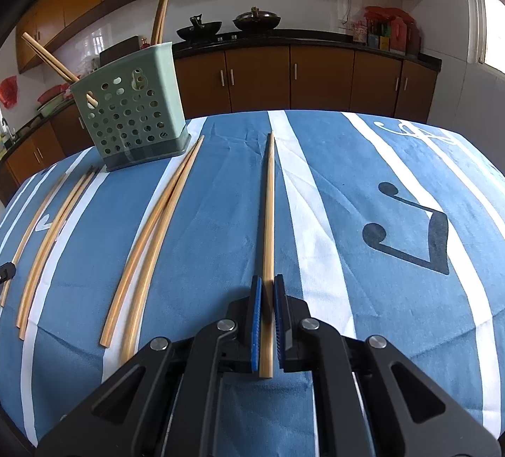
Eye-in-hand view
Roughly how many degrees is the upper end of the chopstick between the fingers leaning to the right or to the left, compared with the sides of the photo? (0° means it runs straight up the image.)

To the right by 1 deg

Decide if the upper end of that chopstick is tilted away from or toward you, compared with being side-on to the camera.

Away from me

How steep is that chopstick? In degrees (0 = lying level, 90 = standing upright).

0 deg

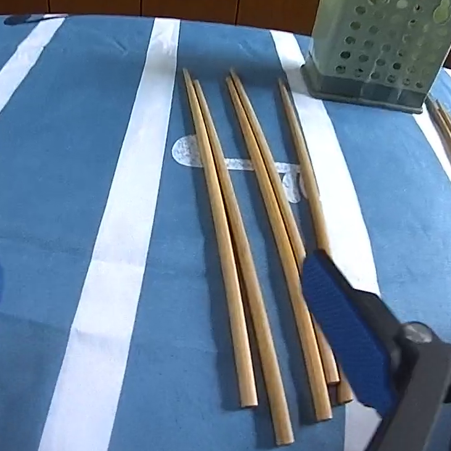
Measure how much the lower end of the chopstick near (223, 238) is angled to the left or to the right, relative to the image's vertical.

To the right by 11 deg

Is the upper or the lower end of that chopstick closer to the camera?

The lower end

